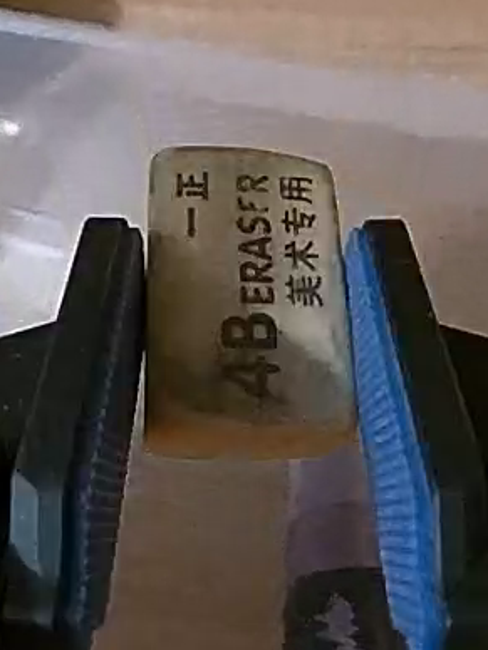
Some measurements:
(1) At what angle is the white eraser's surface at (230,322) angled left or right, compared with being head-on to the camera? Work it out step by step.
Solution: Normal (right, down, forward): (0.12, -0.48, -0.87)
Result: Right by 7°.
